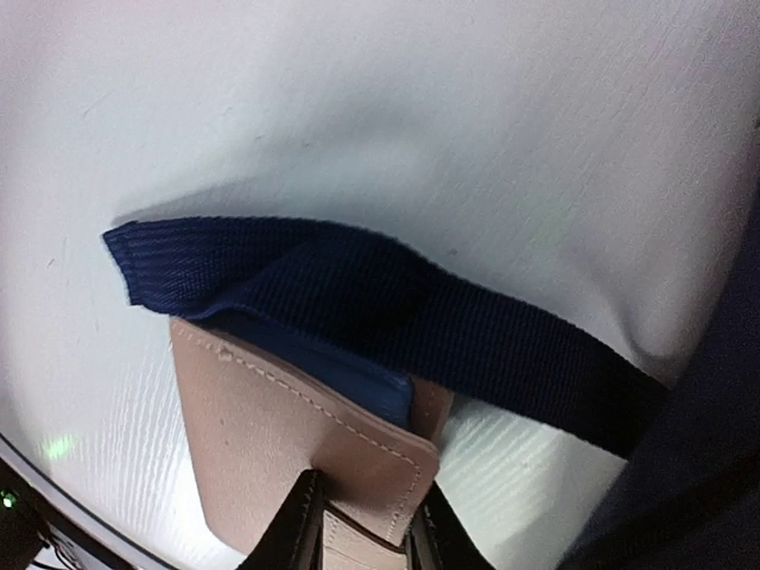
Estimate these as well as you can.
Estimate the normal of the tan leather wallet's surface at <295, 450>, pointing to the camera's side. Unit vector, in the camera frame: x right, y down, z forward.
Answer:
[-0.40, 0.31, -0.86]
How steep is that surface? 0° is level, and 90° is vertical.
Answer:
16°.
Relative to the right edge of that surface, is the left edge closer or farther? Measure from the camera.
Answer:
Farther.
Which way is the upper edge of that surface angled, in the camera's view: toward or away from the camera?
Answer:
Toward the camera.
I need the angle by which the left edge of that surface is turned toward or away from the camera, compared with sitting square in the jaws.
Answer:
25° away from the camera.
